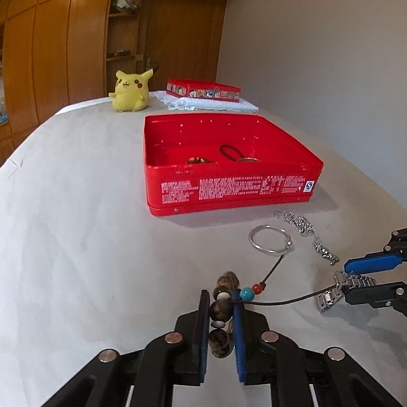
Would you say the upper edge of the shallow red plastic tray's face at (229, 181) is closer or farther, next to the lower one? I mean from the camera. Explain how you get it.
Normal (right, down, forward): x=0.24, y=0.59, z=-0.77
Result: Closer
